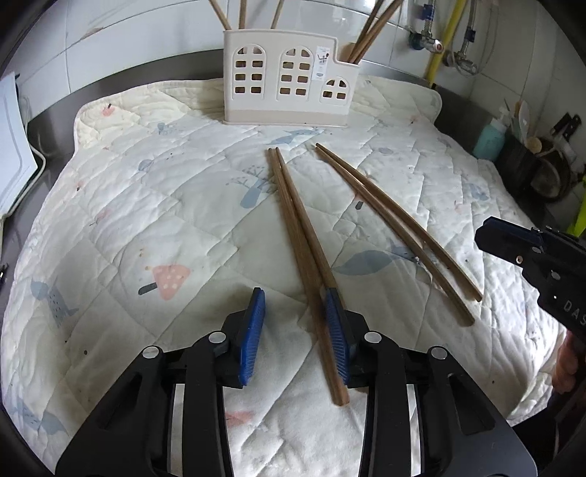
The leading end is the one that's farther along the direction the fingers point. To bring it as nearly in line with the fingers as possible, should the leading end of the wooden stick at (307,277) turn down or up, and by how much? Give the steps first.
Ends: upper (272,148); lower (342,405)
Axis, lower to upper (right, down, forward): (-0.20, -0.78, 0.60)
Fingers: (0.00, -0.27, 0.96)
Result: Turn it down by 37 degrees
